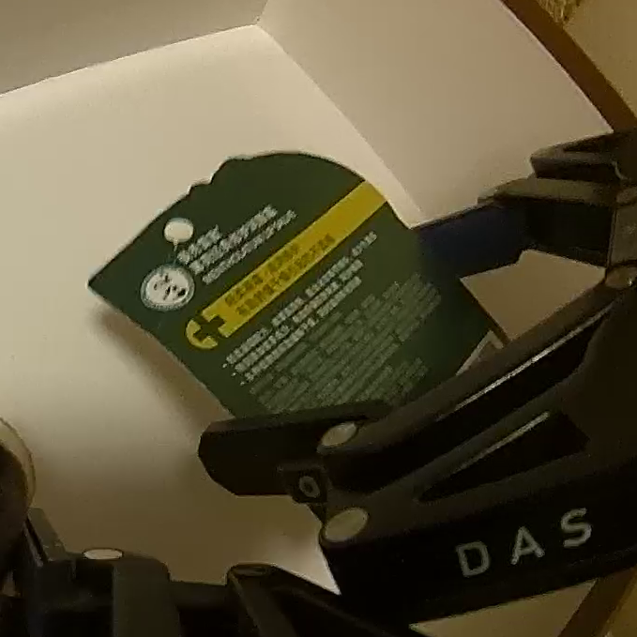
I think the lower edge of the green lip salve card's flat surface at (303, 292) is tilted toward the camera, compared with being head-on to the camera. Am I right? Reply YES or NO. YES
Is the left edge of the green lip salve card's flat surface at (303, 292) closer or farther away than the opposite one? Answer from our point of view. closer
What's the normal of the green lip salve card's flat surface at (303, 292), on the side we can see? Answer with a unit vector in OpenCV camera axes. x=0.26, y=-0.53, z=-0.80
